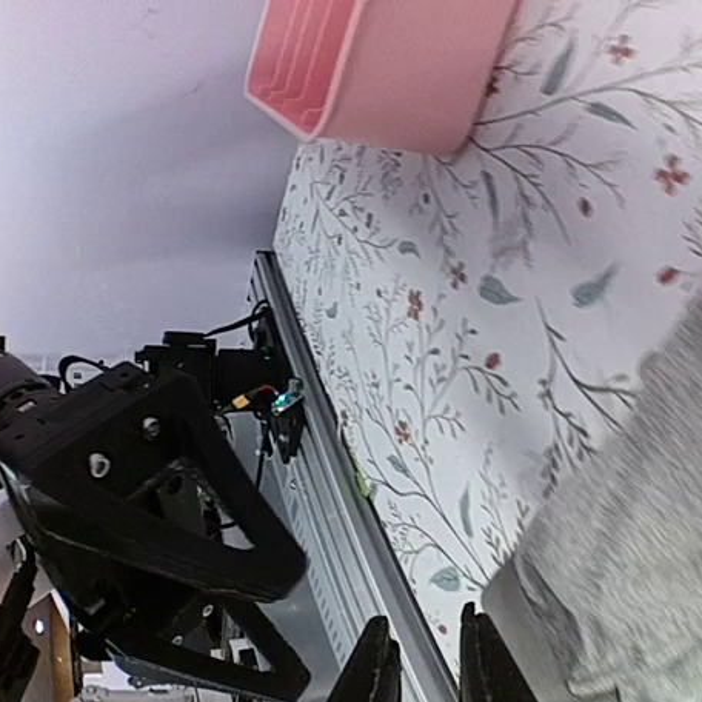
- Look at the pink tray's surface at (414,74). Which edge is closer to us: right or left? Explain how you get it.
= Normal (right, down, forward): [0.42, 0.54, -0.73]
Result: Left
